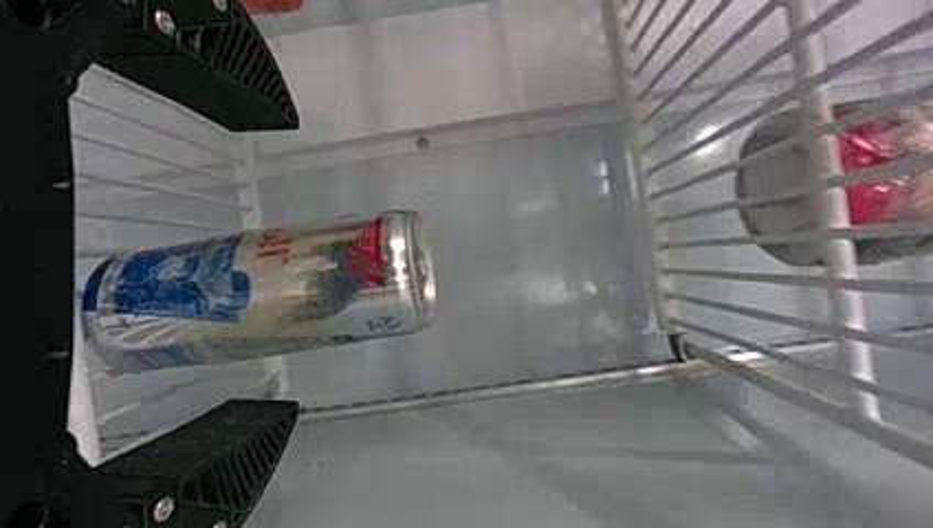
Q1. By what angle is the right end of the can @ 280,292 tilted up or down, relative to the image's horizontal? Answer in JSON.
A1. {"direction": "up", "degrees": 10}

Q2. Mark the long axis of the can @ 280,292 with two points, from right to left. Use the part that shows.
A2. 432,265 and 84,327

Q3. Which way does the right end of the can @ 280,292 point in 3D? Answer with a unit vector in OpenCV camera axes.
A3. [0.98, -0.17, -0.05]

